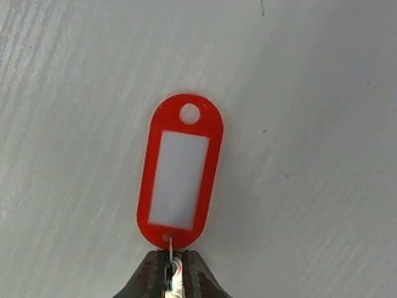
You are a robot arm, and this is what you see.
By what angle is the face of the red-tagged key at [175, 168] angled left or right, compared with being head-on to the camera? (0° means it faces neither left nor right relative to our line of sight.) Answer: Right by 2°.
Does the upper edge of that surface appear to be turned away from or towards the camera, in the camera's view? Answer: Towards.
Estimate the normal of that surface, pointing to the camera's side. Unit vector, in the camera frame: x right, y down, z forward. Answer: x=0.08, y=0.21, z=-0.98
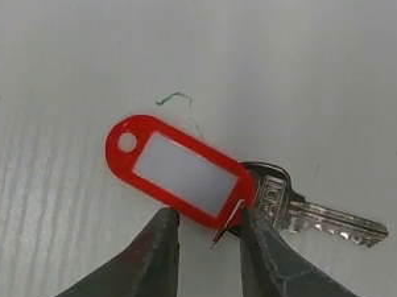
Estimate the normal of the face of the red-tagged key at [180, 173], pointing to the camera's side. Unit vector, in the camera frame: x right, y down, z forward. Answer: x=-0.03, y=-0.07, z=-1.00
